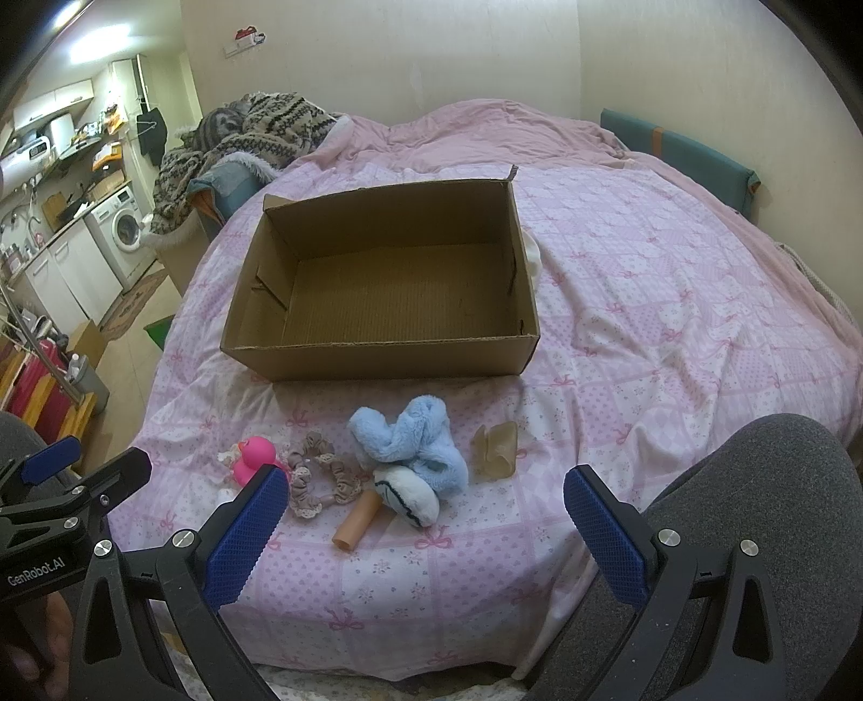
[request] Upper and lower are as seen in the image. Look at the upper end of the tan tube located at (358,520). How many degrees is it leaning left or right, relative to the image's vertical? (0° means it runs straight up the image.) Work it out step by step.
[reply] Ends: upper (377,492); lower (339,549)
Result: 34° right.
